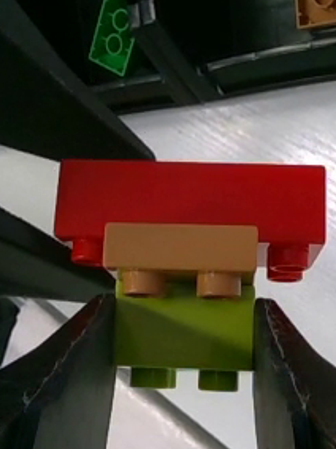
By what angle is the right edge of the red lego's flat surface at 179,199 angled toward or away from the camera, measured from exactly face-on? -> 6 degrees toward the camera
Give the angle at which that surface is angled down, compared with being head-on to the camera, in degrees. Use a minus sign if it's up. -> -12
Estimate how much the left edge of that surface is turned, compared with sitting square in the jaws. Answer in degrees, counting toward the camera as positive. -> -3
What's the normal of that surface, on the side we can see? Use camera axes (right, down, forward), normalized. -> [-0.12, -0.17, -0.98]
